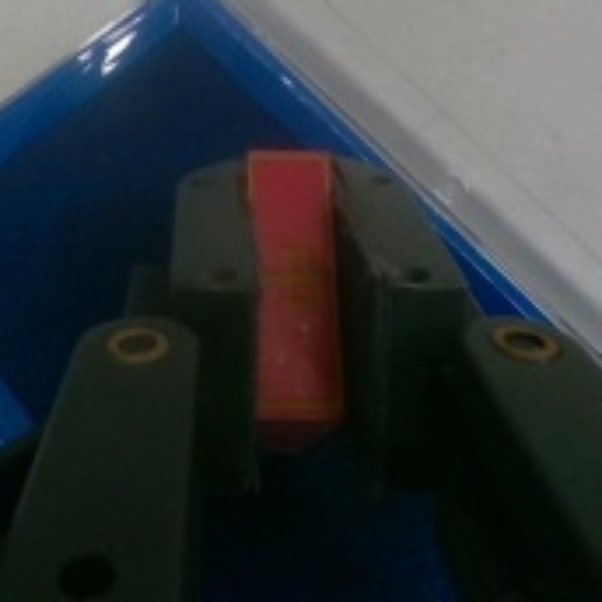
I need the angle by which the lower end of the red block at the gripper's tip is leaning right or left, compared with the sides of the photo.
2° right.
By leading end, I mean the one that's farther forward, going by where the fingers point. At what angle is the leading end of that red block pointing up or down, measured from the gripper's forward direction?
42° up.
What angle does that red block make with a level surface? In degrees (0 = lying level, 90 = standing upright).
9°.
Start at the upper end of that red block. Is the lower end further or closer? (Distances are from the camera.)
Closer.
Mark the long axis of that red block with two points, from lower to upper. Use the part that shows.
(302, 450) and (290, 151)
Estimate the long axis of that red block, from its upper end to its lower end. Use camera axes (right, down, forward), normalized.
[0.04, 0.93, -0.36]
